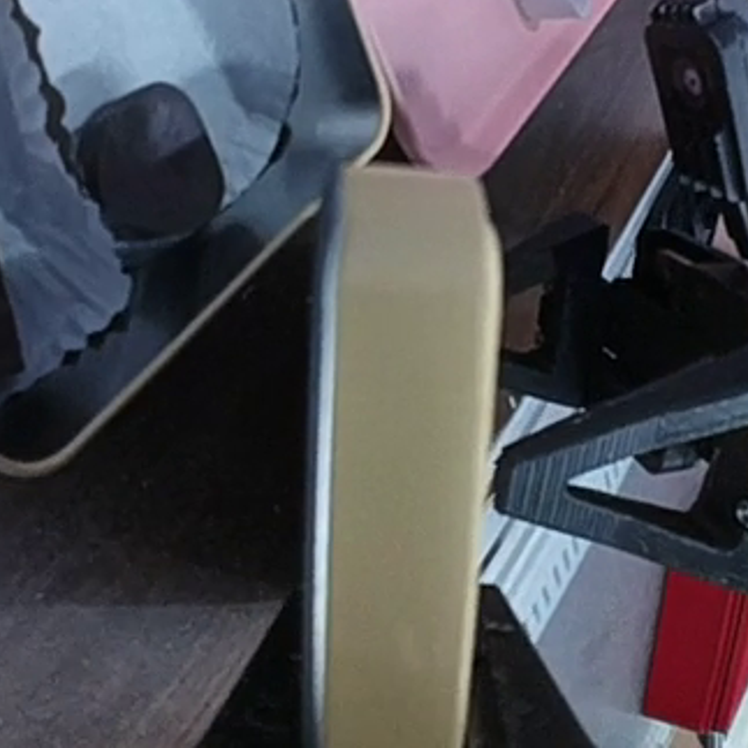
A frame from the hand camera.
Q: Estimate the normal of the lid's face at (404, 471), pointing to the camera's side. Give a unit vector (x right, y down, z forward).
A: (0.05, 0.12, -0.99)
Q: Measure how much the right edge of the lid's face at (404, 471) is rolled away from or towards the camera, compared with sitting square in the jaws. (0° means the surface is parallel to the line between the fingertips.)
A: 4 degrees away from the camera.
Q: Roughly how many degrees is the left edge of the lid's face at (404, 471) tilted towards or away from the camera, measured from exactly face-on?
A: 5 degrees towards the camera.
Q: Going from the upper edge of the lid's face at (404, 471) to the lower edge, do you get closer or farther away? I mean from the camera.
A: Farther away.
